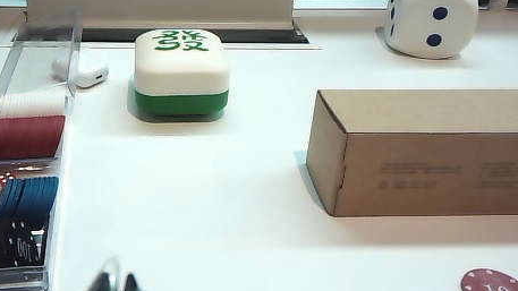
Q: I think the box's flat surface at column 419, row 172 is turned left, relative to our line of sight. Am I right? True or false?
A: False.
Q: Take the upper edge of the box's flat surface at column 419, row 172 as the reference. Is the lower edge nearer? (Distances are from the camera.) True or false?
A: False.
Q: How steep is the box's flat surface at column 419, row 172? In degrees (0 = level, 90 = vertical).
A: 87°.
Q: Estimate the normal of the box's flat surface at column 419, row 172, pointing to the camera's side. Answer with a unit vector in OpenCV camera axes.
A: x=0.18, y=0.51, z=-0.84
